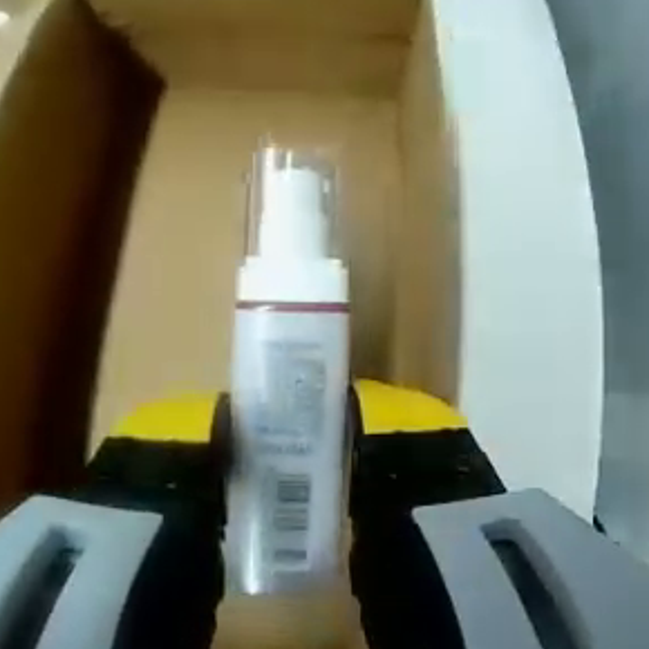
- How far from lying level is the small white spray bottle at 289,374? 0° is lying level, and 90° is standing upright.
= 1 deg.
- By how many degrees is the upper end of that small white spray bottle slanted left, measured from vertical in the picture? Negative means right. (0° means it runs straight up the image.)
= -2
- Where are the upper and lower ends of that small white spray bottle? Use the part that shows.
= 295,147 and 282,595
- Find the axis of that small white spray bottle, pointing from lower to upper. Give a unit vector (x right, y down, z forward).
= [0.01, -0.99, 0.14]
